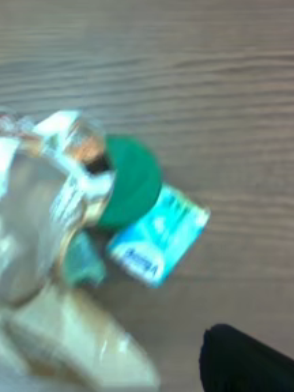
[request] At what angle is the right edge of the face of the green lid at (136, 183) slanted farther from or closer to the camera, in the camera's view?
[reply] 10° farther from the camera.
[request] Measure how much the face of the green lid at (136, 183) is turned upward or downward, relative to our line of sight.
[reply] 3° upward.
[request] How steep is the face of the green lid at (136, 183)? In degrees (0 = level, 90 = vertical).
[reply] 1°.
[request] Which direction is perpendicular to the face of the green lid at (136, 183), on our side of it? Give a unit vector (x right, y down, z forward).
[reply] [0.19, -0.02, -0.98]
